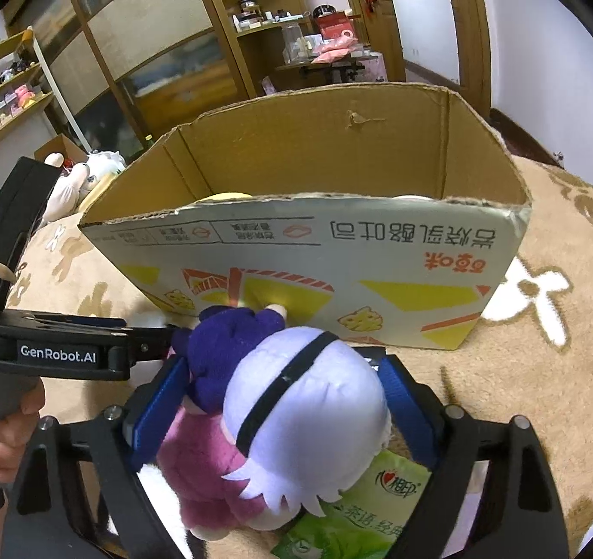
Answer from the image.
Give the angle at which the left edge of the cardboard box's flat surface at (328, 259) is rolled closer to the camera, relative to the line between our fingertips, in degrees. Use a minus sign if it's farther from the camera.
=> -15
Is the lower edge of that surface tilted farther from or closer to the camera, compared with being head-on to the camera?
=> Farther from the camera
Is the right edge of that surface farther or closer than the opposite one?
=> Closer
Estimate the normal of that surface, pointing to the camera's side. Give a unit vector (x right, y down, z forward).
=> x=-0.24, y=0.81, z=-0.53
